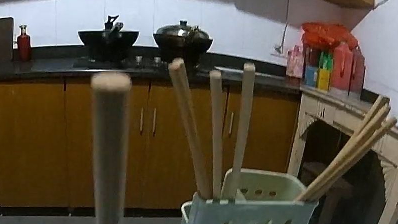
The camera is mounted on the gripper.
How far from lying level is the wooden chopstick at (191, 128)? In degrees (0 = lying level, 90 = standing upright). 61°.
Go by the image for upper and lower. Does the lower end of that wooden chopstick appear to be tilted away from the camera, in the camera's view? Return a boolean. True
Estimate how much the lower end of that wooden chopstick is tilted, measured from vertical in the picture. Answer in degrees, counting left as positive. -13
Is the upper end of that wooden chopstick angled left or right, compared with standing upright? Left.
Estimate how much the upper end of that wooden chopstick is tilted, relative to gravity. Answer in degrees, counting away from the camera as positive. -26
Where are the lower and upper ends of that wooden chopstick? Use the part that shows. (205, 199) and (173, 59)
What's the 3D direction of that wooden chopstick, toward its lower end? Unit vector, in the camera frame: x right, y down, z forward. (0.15, 0.80, 0.58)
